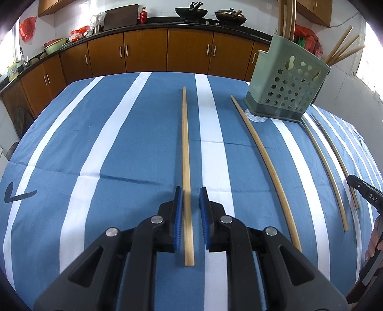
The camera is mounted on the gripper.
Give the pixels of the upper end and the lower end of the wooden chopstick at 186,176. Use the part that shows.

184,86 and 189,266

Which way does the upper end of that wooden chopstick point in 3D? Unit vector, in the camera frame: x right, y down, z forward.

x=-0.05, y=-0.79, z=0.62

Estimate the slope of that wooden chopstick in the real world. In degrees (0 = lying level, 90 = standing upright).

0 deg

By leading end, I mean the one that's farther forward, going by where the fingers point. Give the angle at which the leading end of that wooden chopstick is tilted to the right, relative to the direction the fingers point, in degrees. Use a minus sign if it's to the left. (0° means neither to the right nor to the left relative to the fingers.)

-3

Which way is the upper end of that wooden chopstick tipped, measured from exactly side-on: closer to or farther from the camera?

farther

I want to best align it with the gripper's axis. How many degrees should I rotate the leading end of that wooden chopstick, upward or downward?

turn it down by 37 deg

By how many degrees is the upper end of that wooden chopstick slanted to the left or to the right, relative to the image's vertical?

left by 2 deg

